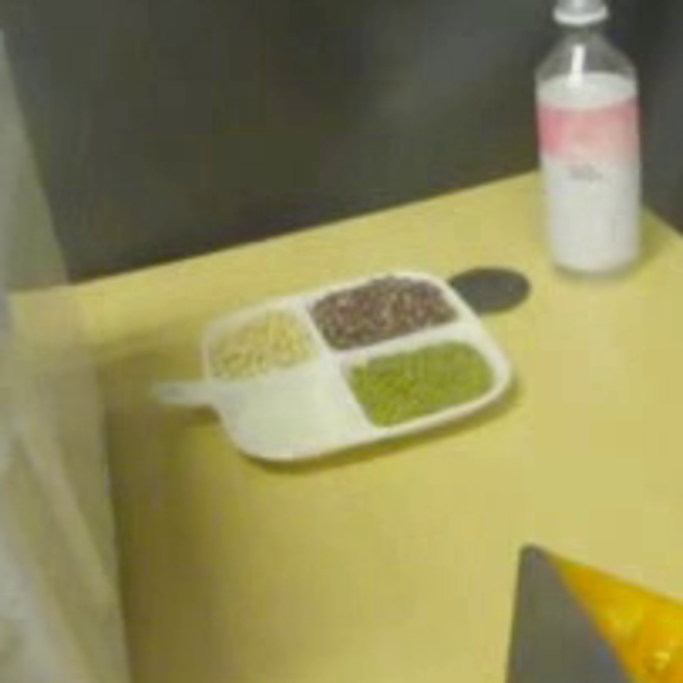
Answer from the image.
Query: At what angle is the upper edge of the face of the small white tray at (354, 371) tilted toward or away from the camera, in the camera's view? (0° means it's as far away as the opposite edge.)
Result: 50 degrees away
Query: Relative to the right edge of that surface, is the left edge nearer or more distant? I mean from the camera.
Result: more distant
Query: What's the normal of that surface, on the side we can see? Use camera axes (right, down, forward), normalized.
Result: [-0.13, -0.78, -0.61]
